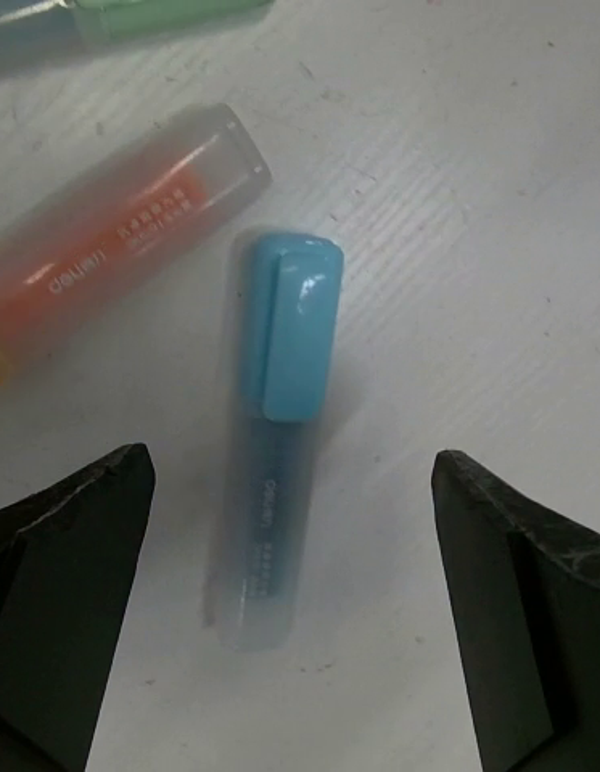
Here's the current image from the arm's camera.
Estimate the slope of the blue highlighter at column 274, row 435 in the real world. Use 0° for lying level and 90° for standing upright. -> 5 degrees.
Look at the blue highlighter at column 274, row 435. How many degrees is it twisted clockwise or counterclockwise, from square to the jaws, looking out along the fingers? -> 11 degrees clockwise.
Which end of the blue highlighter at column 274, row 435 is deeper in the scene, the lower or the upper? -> The lower end.
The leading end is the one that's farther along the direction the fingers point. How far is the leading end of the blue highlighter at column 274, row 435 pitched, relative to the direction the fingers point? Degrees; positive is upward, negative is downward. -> 59
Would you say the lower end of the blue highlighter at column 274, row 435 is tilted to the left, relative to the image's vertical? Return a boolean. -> True
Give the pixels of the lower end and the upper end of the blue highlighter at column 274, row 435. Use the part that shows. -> column 241, row 644 and column 307, row 234
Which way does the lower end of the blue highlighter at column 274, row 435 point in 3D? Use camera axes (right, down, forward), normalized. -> (-0.16, 0.93, 0.33)
